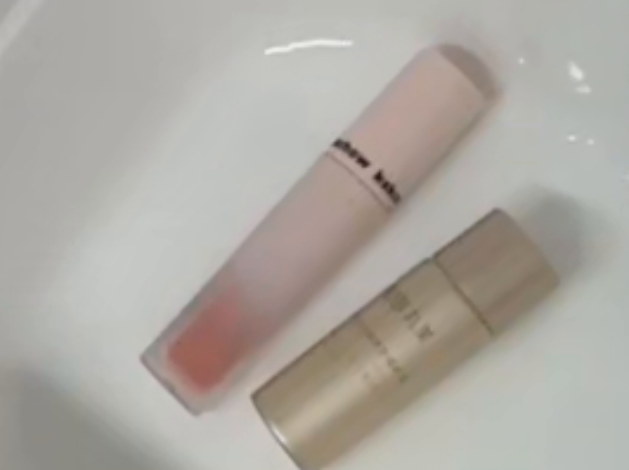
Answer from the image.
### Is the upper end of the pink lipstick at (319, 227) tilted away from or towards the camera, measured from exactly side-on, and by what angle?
4 degrees away.

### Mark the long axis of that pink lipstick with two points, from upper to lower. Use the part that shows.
(475, 55) and (171, 390)

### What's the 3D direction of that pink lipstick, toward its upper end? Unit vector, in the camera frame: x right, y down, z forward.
x=0.67, y=-0.74, z=0.06

